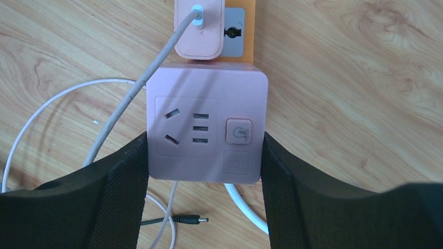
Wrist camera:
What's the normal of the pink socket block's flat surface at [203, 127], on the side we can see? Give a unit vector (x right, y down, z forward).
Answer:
[0.01, 0.24, -0.97]
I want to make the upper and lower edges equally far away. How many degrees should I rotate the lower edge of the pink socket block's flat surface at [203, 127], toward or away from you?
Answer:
Turn it toward me by 15 degrees.
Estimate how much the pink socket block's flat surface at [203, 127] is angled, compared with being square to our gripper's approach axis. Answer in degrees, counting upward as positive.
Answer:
40
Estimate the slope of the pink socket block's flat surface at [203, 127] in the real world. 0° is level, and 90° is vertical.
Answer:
1 degree.
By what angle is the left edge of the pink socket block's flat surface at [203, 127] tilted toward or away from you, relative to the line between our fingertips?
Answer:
0 degrees.
